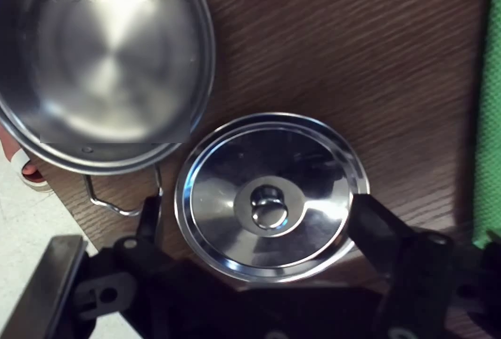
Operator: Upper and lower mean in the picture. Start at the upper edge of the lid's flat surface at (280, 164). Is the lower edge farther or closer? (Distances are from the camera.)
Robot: farther
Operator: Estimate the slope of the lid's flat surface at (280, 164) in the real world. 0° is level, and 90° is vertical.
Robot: 4 degrees
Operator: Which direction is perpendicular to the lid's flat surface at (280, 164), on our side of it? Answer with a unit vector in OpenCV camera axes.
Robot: (-0.01, 0.29, -0.96)
